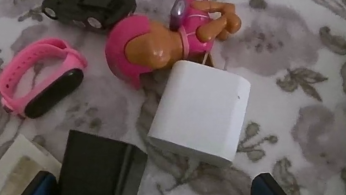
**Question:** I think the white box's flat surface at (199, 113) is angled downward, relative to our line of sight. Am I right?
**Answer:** no

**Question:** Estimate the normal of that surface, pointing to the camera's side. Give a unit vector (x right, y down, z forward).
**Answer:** x=-0.03, y=-0.37, z=-0.93

